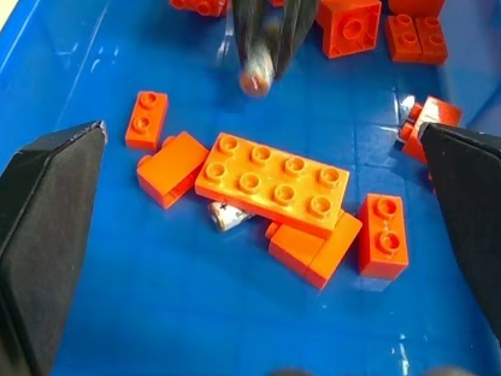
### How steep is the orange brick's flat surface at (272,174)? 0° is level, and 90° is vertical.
2°

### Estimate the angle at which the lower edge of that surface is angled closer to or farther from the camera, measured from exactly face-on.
closer to the camera by 31°

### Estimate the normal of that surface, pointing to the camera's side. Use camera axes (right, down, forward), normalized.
[0.05, -0.49, -0.87]

